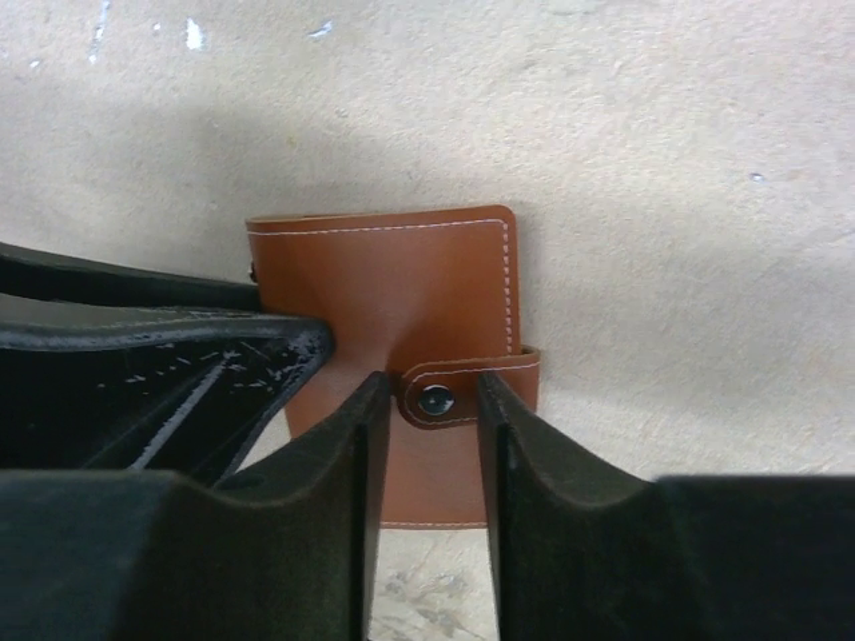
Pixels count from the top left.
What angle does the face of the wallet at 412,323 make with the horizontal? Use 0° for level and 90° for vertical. 5 degrees
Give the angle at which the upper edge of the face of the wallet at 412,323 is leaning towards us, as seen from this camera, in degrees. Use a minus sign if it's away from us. 21
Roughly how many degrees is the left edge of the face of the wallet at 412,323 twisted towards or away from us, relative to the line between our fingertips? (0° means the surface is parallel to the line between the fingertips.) 7 degrees away
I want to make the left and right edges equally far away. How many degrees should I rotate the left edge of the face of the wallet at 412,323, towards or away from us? Turn it 10 degrees towards us
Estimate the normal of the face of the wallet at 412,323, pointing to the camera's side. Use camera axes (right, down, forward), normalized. x=-0.14, y=0.35, z=-0.93
